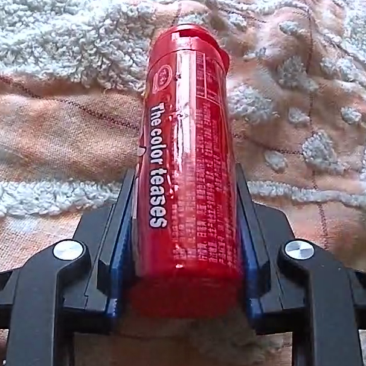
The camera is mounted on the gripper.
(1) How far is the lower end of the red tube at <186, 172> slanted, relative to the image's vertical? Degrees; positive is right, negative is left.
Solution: 1
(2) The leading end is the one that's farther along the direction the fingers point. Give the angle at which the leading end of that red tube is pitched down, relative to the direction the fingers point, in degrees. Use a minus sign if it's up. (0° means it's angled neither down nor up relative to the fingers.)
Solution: -32
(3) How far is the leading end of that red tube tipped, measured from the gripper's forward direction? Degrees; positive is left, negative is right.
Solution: 0
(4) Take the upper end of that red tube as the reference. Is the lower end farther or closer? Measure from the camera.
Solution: closer
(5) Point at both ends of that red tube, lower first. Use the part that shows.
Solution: <188, 318> and <184, 25>
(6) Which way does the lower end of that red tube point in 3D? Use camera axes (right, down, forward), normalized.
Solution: x=0.01, y=0.87, z=-0.49
